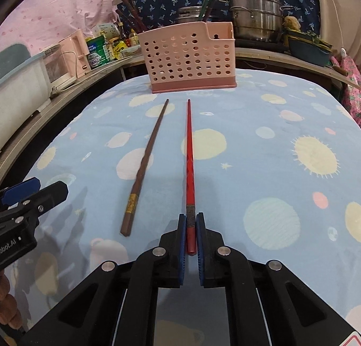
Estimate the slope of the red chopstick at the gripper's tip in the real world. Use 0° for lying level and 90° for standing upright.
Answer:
1 degree
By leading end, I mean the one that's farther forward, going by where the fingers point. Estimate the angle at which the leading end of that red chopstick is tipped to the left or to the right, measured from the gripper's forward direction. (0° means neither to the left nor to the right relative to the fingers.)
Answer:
1 degree left
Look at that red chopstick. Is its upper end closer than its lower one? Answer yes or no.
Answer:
No
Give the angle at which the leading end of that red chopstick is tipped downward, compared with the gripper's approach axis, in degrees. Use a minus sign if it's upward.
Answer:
-36
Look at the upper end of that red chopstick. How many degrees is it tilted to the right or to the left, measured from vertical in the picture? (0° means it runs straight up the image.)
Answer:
1 degree left
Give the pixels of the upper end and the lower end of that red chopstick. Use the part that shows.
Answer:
(188, 99) and (191, 255)
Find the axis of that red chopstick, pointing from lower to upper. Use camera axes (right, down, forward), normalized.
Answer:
(0.02, -0.75, 0.66)
